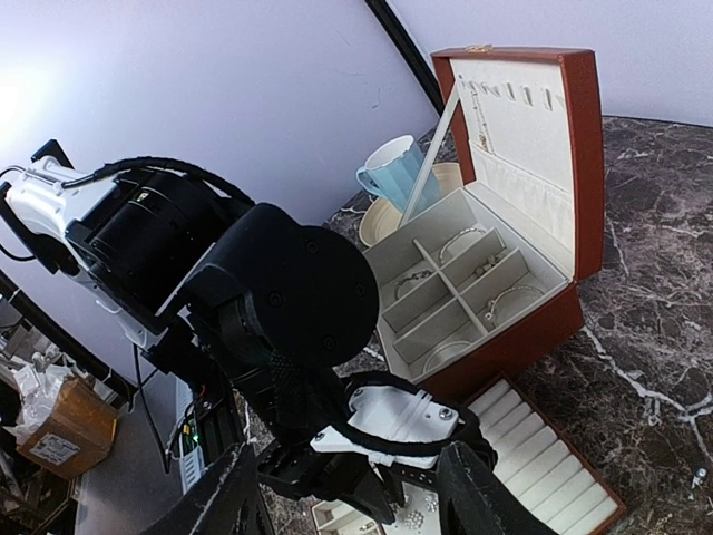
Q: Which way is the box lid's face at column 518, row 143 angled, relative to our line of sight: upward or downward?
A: Downward
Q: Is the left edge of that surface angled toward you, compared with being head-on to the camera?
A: No
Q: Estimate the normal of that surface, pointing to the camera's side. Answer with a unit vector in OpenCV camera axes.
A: (-0.94, 0.35, 0.02)
